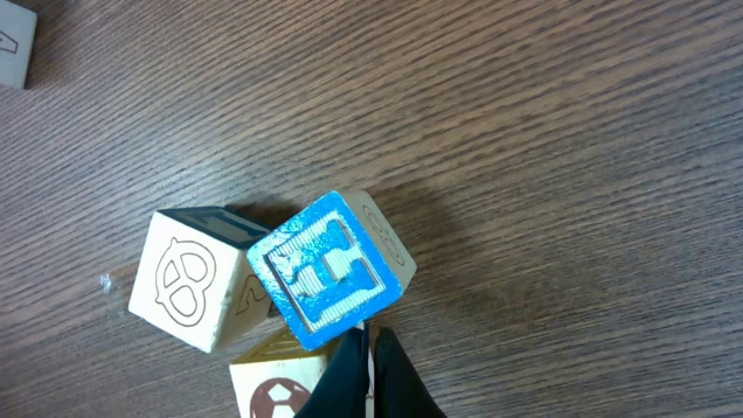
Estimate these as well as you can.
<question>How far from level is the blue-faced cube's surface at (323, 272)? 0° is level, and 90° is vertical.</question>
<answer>1 deg</answer>
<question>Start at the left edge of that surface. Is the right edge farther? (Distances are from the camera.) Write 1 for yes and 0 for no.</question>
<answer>0</answer>
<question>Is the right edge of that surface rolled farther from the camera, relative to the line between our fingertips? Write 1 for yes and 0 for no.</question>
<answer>0</answer>
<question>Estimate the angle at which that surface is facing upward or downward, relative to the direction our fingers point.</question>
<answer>Upward by 21 deg</answer>
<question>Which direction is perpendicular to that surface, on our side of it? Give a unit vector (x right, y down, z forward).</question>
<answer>(-0.22, 0.06, -0.97)</answer>
